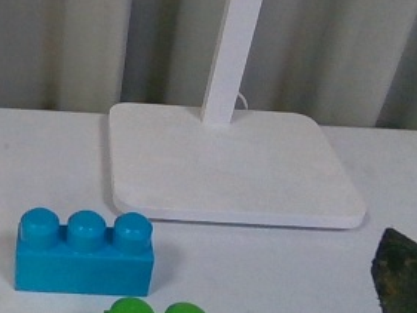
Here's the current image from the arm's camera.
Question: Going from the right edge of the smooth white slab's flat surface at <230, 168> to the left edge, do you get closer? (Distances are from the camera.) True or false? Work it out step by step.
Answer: Normal (right, down, forward): [0.19, -0.82, -0.53]
Result: true

